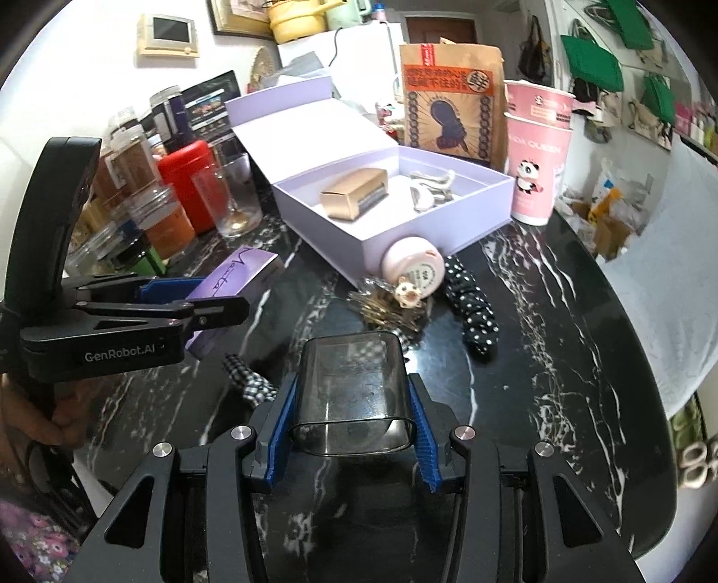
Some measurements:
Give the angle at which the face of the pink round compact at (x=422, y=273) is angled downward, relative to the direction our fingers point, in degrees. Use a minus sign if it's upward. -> 24
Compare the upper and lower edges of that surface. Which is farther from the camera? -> the lower edge
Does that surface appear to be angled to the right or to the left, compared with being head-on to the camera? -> to the right
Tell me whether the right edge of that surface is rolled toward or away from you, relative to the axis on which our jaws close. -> away from me
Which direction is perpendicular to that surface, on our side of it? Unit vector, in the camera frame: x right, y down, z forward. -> [0.27, 0.56, -0.78]
